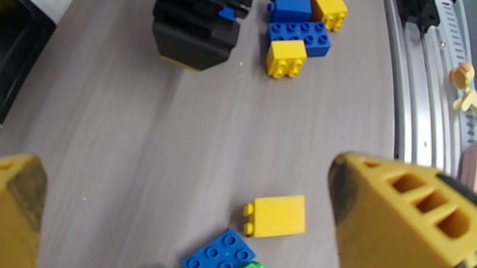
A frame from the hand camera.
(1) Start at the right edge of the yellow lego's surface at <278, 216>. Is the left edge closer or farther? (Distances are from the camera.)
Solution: Closer.
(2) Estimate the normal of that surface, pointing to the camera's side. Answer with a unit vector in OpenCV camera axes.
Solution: x=0.11, y=-0.33, z=-0.94
